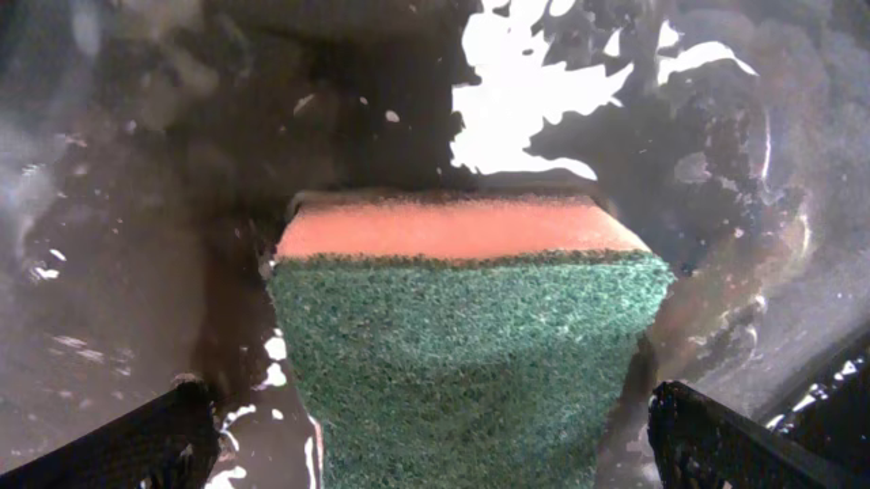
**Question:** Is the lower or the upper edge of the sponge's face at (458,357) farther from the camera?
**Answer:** Lower.

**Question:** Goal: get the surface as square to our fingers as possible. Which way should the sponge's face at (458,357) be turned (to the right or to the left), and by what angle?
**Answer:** Turn it 3 degrees left.

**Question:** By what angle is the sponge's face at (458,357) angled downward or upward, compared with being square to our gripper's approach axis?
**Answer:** 2 degrees down.

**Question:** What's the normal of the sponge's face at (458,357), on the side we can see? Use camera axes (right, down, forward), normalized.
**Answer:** (0.05, 0.47, -0.88)

